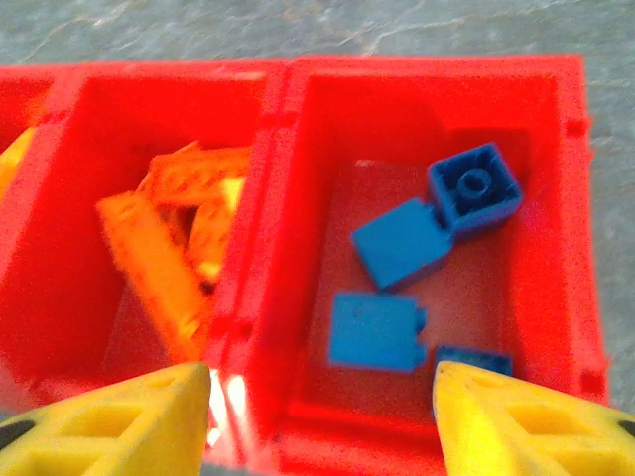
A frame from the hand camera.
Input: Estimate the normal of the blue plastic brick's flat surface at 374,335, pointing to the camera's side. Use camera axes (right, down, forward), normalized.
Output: x=-0.15, y=-0.30, z=-0.94
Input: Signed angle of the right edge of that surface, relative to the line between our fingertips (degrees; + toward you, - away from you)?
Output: 8
